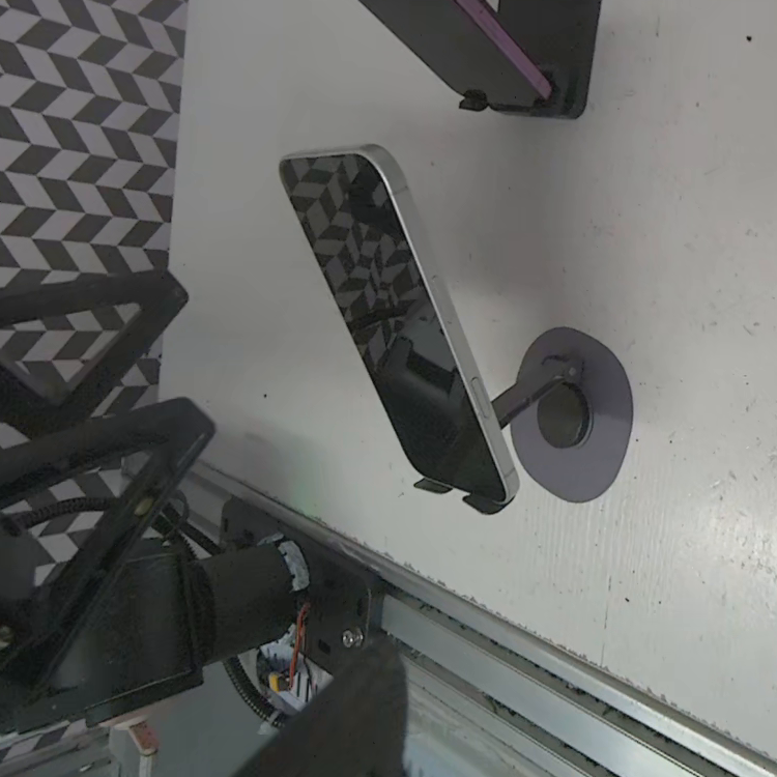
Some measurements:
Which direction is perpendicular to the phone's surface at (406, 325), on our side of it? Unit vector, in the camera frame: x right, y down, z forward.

(-0.69, 0.54, -0.48)

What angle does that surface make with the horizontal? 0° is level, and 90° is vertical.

29 degrees

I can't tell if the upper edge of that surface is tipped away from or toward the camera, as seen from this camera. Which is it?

toward

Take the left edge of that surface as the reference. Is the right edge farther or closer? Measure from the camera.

closer

